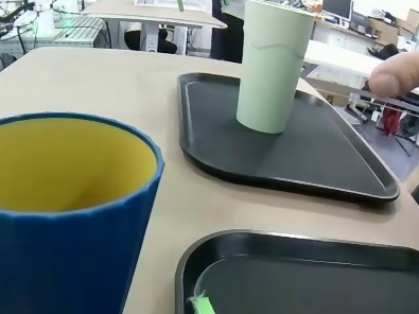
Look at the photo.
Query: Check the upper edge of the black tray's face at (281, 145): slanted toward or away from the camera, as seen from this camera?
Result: Away from the camera.
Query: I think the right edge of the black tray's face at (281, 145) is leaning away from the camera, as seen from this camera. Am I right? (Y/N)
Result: Y
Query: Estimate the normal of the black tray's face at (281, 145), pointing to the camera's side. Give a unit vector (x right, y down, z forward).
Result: (0.18, -0.88, -0.44)
